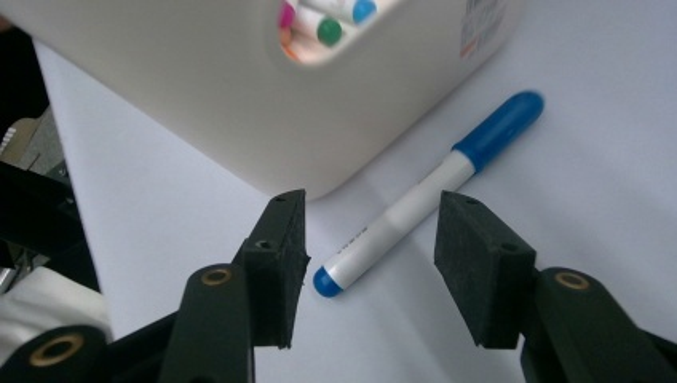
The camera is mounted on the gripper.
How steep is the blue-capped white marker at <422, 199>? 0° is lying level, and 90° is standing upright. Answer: 0°
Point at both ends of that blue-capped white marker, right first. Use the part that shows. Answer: <538, 93> and <318, 293>
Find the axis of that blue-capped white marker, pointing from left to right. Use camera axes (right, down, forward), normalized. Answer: (0.74, -0.67, 0.03)
